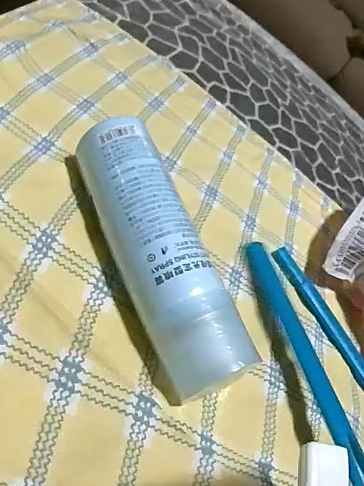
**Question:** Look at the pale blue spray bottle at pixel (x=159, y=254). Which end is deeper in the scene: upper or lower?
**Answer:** The upper end

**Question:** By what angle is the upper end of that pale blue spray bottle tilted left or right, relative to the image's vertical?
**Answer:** Left by 23 degrees

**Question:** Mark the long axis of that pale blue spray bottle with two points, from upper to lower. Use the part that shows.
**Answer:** (x=106, y=119) and (x=220, y=388)

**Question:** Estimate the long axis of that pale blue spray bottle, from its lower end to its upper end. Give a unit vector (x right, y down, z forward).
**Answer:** [-0.39, -0.85, 0.36]

